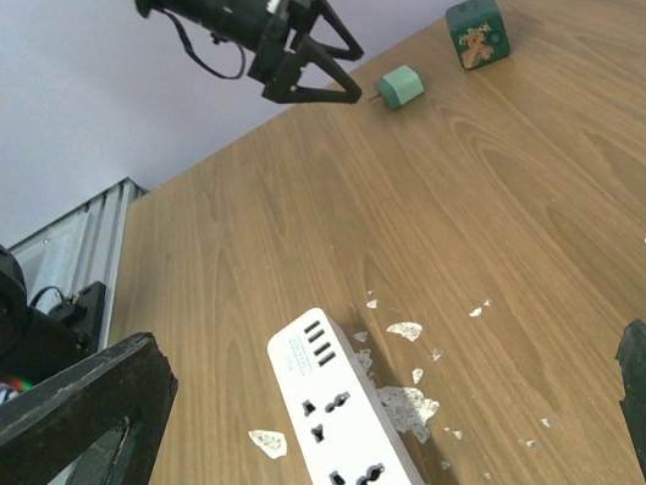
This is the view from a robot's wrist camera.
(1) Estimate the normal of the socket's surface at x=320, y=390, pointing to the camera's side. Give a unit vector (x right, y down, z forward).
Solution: (-0.47, -0.60, -0.64)
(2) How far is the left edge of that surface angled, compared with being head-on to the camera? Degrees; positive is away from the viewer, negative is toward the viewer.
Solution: 31
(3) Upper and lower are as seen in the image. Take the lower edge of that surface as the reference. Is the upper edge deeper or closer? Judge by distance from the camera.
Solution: deeper
